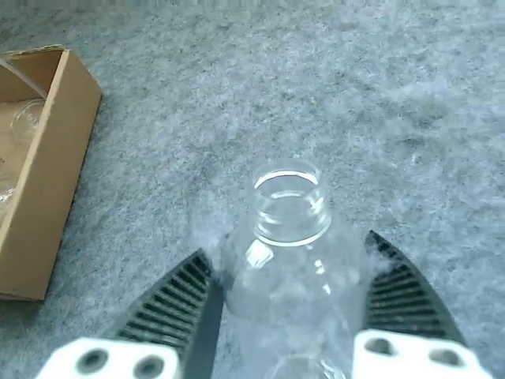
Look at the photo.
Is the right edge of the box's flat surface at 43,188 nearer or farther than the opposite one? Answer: Farther
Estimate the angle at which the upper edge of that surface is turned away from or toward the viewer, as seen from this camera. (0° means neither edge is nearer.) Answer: 1 degree toward
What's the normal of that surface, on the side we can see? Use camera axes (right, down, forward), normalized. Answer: [0.98, 0.02, -0.19]
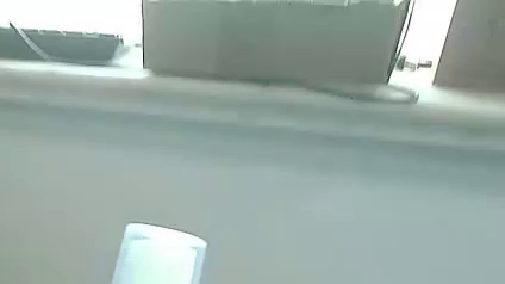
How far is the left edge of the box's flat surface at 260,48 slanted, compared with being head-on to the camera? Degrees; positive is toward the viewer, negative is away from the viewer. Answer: -10
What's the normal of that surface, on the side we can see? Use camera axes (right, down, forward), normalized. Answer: [-0.18, 0.27, -0.95]
